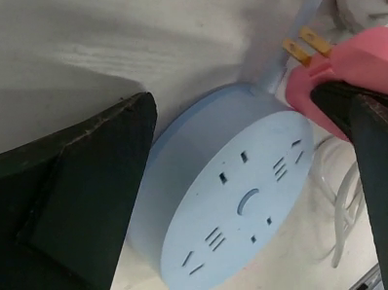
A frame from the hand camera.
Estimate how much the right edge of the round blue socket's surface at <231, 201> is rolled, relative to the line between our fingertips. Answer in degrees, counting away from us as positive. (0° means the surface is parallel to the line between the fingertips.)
46
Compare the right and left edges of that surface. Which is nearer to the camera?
left
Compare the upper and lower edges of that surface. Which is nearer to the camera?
upper
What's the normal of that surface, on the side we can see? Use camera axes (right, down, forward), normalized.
(0.60, 0.50, -0.62)
